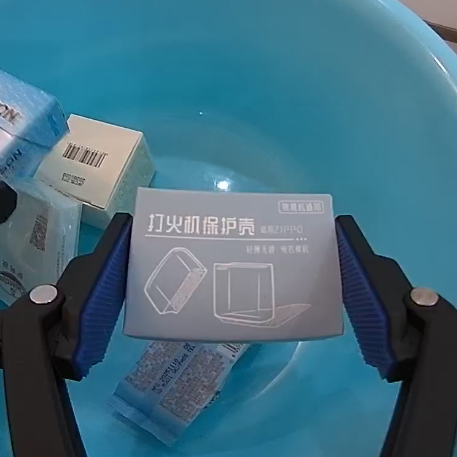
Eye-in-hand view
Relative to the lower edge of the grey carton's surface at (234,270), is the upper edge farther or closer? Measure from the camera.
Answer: Farther
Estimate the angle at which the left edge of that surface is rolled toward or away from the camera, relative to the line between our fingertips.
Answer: 3 deg toward the camera
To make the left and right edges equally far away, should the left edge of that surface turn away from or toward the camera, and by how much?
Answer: Turn it 4 deg away from the camera
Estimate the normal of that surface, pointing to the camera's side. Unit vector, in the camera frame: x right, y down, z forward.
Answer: (0.06, -0.31, -0.95)
